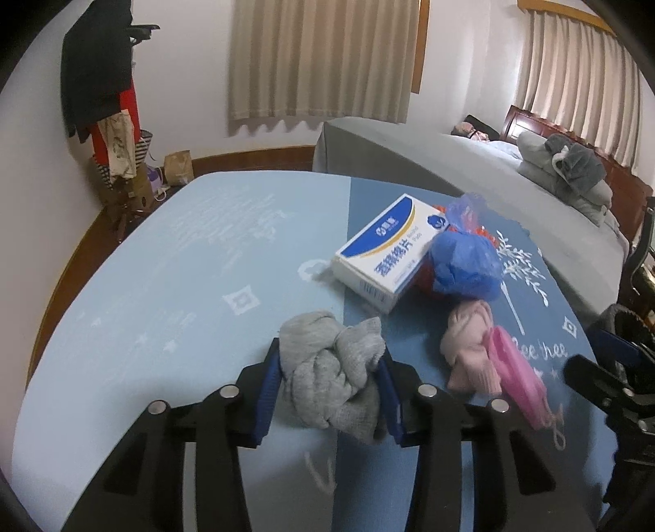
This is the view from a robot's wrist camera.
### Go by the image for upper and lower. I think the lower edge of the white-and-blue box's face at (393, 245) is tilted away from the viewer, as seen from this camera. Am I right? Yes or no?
no

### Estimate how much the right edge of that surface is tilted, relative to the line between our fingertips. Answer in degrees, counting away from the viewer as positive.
-6

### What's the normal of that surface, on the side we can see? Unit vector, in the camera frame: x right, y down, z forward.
(-0.08, -0.60, -0.80)

